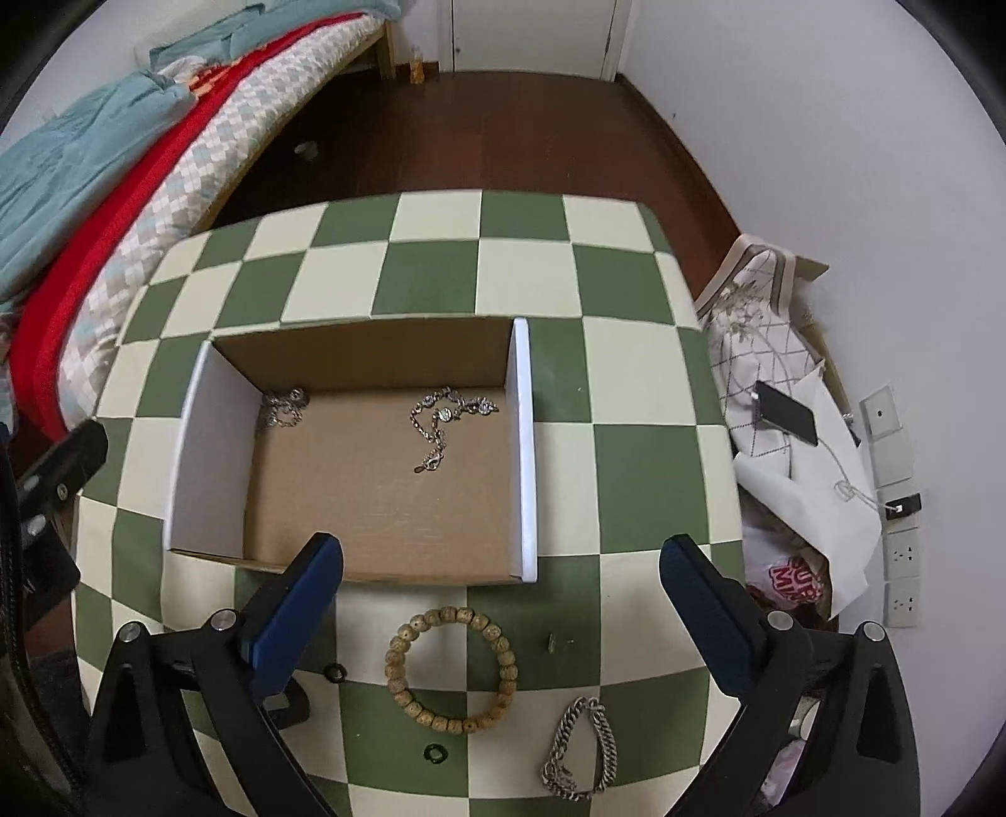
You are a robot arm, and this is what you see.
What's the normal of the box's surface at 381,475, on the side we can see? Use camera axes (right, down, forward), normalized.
(0.05, -0.38, -0.92)

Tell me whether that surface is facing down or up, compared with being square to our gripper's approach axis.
Up.

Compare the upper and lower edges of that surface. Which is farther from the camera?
Upper.

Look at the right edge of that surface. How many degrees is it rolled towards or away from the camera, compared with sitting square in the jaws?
2° away.

